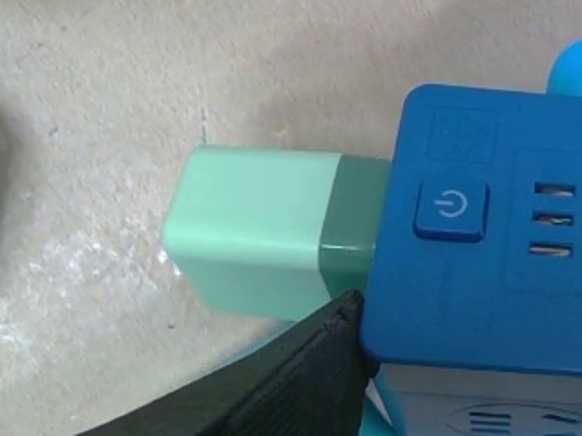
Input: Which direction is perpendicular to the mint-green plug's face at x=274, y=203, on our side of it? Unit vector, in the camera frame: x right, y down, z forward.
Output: x=-0.30, y=-0.41, z=-0.86
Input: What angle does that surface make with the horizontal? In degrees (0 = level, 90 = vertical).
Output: 38 deg
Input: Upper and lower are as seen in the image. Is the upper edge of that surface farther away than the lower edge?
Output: Yes
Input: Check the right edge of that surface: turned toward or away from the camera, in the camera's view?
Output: Toward
